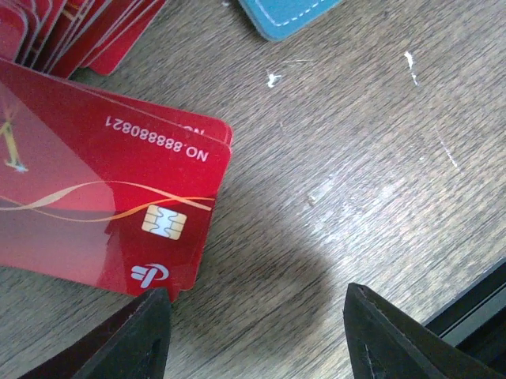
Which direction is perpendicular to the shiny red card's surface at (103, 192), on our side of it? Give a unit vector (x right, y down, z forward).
(0.10, 0.30, -0.95)

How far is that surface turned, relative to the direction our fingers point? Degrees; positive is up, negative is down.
7

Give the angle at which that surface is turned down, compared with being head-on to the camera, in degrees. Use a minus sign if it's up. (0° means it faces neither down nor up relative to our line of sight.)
19

